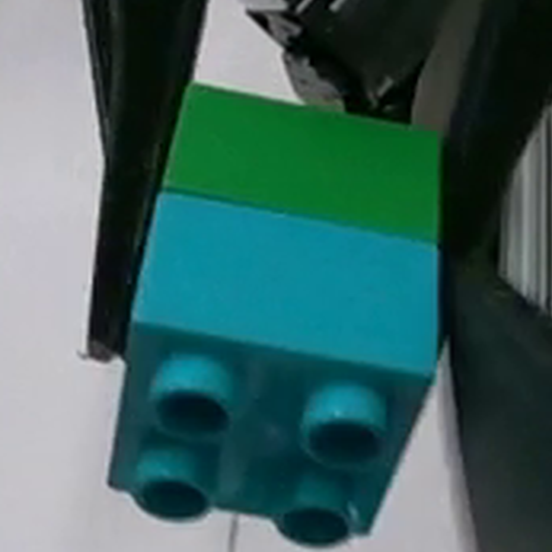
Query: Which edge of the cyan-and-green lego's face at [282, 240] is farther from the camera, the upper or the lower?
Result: the upper edge
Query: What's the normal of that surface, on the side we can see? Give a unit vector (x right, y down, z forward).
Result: (0.16, -0.65, -0.74)
